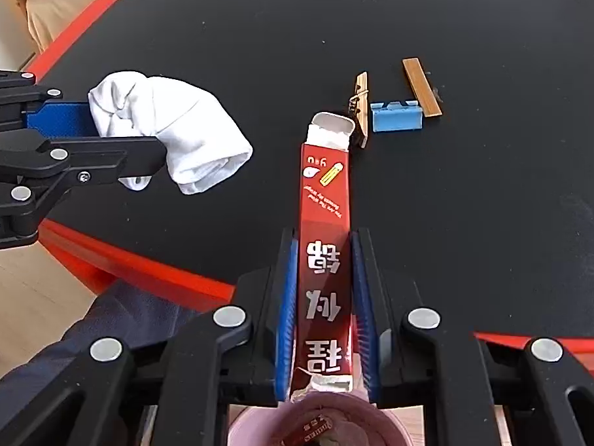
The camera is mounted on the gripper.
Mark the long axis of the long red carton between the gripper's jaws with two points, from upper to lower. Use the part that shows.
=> [325, 113] and [325, 390]
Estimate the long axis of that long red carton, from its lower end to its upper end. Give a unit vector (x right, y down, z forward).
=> x=0.04, y=-0.85, z=0.52
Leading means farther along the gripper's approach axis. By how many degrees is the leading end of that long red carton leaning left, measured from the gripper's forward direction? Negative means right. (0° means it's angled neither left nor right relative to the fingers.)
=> 0
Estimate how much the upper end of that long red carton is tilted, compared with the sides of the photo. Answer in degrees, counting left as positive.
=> 0
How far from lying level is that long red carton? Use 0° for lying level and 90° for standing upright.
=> 1 deg
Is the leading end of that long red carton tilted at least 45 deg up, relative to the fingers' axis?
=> no
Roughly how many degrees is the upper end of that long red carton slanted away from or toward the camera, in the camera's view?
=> 31 deg away
